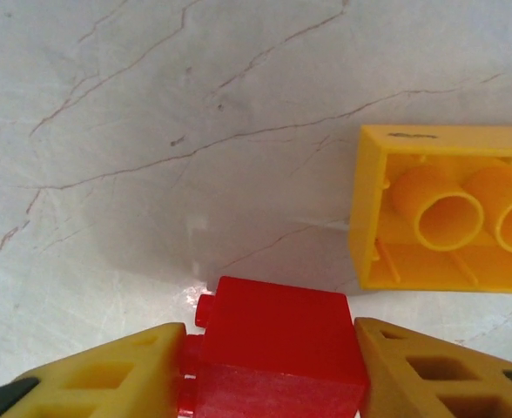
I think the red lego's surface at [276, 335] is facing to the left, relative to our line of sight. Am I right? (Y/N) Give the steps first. Normal (right, down, forward): (0.11, -0.90, -0.42)
Result: N
